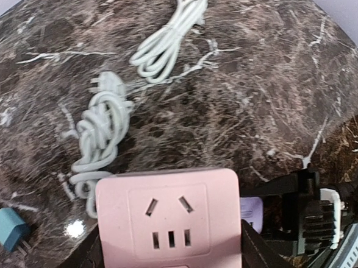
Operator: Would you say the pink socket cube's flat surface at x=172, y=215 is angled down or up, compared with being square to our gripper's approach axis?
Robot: up
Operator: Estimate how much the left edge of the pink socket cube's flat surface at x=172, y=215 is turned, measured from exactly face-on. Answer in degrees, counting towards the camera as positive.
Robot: 4
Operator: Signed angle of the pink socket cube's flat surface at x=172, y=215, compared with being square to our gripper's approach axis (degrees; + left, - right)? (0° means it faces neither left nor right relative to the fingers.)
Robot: -6
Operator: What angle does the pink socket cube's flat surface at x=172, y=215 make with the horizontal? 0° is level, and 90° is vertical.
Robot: 6 deg
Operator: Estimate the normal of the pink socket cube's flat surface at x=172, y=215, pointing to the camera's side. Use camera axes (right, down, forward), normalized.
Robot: (0.11, -0.15, -0.98)
